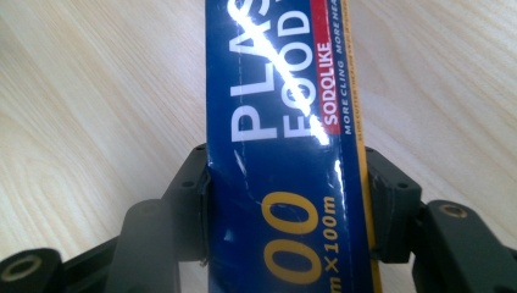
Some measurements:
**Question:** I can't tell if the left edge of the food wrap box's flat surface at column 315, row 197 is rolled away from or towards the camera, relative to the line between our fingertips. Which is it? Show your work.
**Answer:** Normal (right, down, forward): (-0.18, -0.16, -0.97)
Line between the fingertips: (1.00, 0.01, 0.01)
Result: away from the camera

